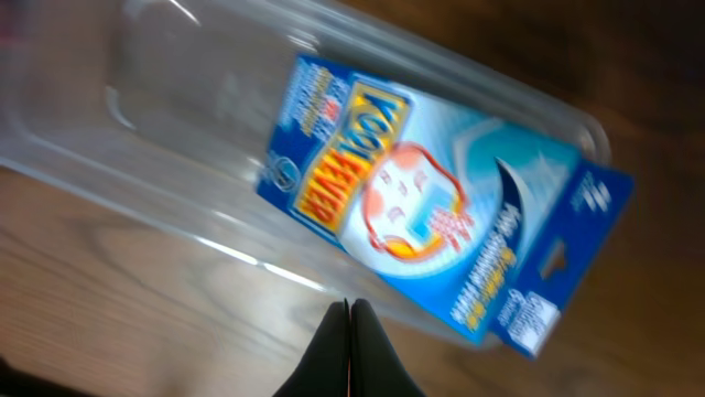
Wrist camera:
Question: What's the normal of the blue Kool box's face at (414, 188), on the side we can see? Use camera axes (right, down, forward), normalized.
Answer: [-0.53, 0.01, -0.85]

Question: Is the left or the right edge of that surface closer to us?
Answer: right

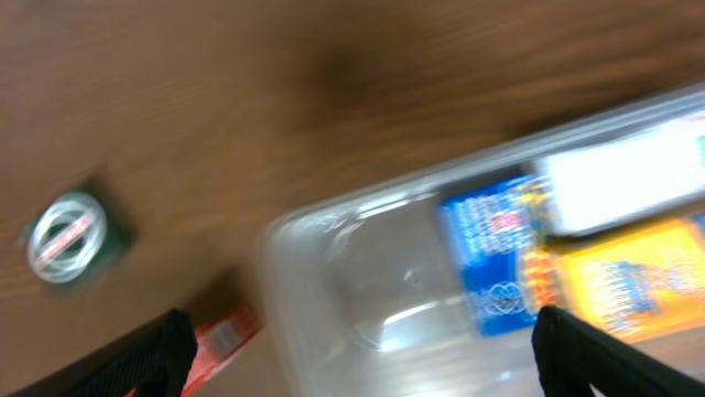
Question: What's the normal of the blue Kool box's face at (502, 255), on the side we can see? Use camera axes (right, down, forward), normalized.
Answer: [-0.09, 0.00, -1.00]

